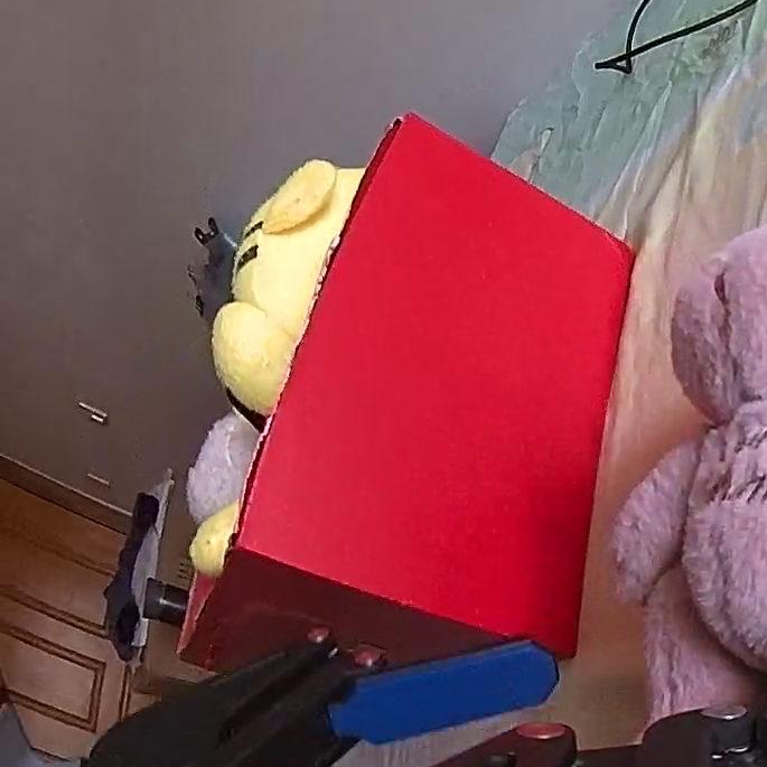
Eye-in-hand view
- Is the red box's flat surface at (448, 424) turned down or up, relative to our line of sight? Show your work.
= Normal (right, down, forward): x=0.34, y=-0.37, z=-0.86
Result: Up.
